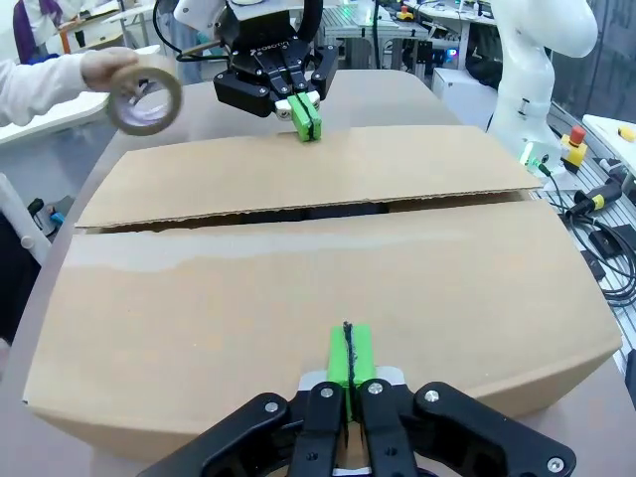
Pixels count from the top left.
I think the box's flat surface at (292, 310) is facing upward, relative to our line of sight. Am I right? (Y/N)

Y

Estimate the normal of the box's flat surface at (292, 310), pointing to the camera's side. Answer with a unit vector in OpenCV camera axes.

[0.00, -0.67, -0.74]

